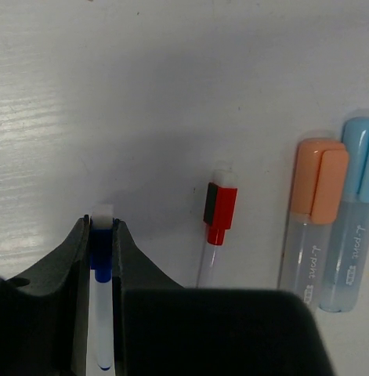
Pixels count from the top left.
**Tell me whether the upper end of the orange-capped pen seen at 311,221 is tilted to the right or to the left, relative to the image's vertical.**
Right.

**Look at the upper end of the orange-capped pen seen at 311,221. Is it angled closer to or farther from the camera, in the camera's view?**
Closer.

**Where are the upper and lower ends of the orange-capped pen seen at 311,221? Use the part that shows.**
326,138 and 295,304

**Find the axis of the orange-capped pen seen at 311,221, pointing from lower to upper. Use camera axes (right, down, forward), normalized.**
(0.05, -0.96, -0.28)

